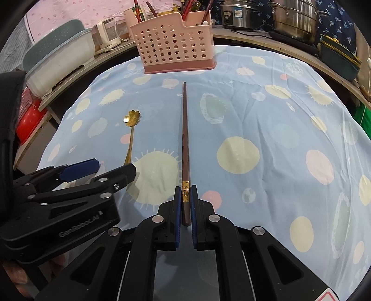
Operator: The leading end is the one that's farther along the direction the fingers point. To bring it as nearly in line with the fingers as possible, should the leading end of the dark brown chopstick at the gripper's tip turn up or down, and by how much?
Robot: Turn it 38 degrees down
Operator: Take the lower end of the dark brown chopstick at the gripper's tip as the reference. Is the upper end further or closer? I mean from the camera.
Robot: Further
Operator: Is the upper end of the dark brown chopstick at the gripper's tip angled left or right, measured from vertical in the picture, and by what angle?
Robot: 1 degree left
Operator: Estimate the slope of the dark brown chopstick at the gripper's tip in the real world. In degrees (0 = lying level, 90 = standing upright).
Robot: 3 degrees
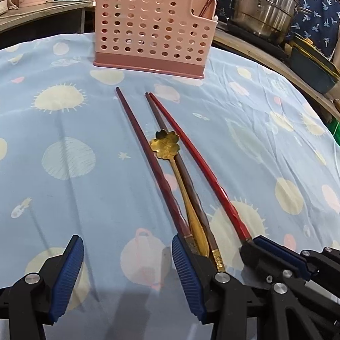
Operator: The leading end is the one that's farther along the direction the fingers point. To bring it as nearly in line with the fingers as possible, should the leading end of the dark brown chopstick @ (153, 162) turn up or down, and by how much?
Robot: Turn it 42 degrees down
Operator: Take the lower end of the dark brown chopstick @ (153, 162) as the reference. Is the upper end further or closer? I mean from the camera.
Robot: Further
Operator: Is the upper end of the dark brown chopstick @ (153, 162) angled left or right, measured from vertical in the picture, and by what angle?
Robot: 25 degrees left
